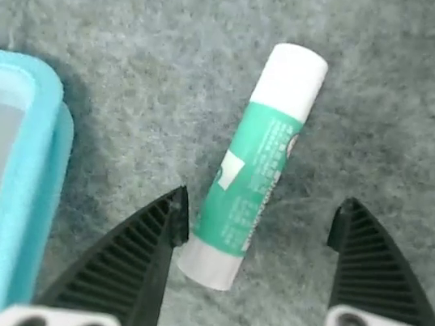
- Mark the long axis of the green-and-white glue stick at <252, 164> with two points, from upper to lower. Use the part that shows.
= <304, 47> and <200, 283>
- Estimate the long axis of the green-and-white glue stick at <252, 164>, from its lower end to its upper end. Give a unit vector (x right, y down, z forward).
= (0.41, -0.91, 0.00)
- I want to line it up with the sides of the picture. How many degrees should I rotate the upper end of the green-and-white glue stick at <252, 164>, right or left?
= Turn it left by 24°
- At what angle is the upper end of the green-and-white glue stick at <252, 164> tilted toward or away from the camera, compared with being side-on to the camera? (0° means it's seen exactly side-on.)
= Away from the camera by 3°
